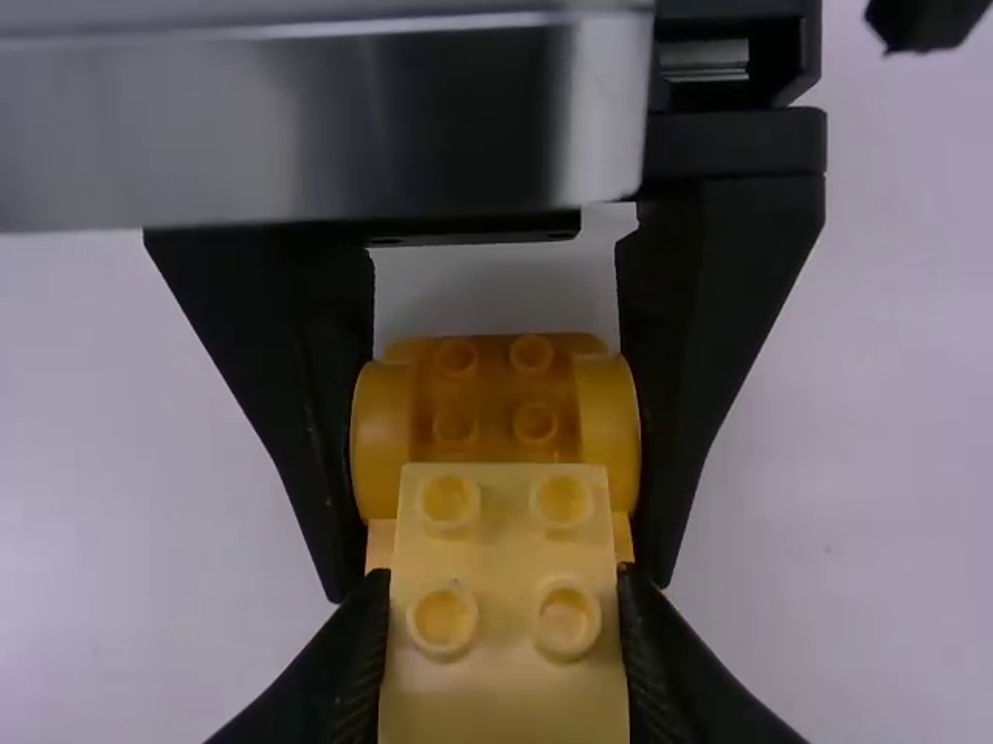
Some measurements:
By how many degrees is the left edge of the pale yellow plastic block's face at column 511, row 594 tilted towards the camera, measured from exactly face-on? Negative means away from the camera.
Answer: 1
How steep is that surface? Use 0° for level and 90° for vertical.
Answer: 4°
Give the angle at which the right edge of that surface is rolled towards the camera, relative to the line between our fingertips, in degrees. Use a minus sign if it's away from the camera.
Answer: -1
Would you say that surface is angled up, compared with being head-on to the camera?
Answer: Yes
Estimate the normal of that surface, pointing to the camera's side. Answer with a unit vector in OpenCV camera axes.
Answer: x=0.00, y=-0.55, z=-0.84
